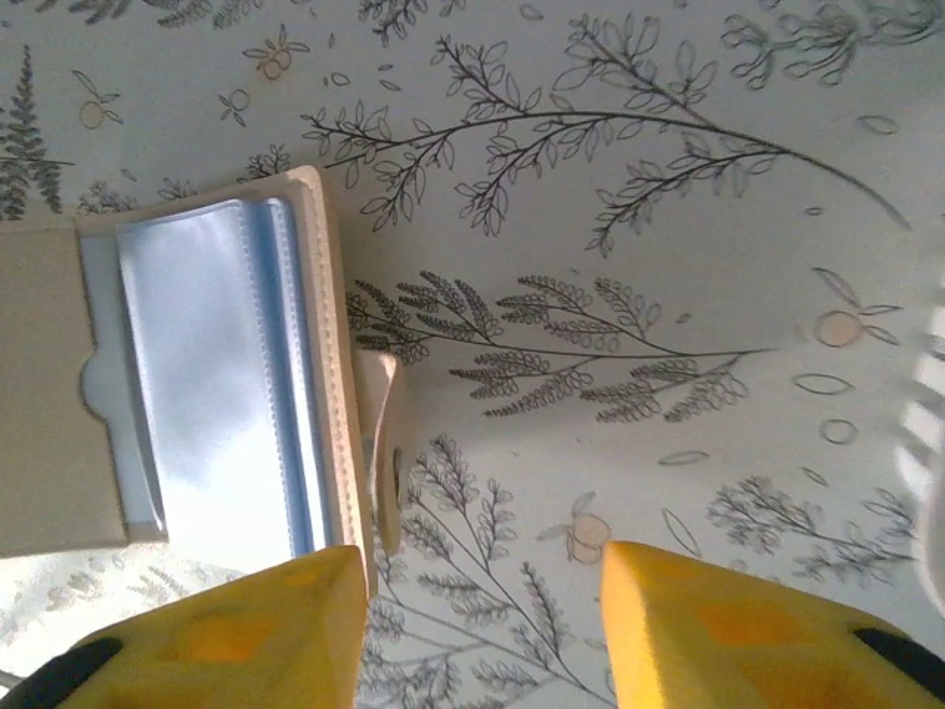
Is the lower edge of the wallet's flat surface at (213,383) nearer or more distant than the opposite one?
More distant

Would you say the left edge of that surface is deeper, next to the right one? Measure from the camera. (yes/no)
Yes

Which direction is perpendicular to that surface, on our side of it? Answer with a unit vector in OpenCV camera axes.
[-0.48, 0.21, -0.85]

